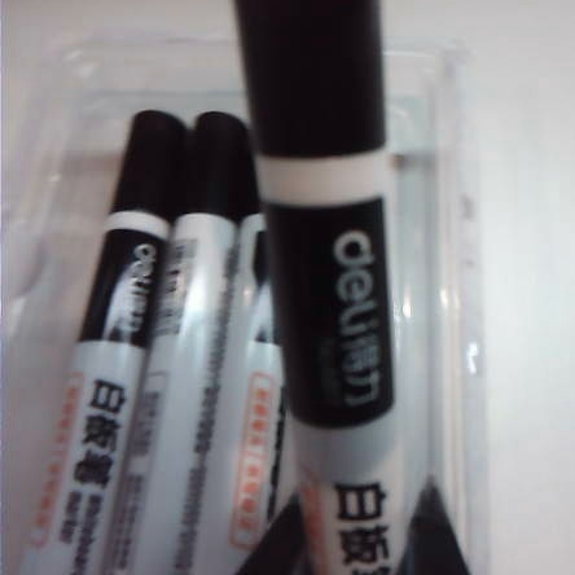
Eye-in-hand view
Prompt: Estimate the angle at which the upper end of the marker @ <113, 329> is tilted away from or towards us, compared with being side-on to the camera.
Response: 19° away

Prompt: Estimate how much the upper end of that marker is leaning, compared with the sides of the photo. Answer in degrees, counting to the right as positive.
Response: 12

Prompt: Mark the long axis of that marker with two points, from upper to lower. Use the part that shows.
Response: <159, 112> and <64, 574>

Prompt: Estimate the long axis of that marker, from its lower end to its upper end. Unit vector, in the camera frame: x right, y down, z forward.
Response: x=0.07, y=-0.92, z=0.38

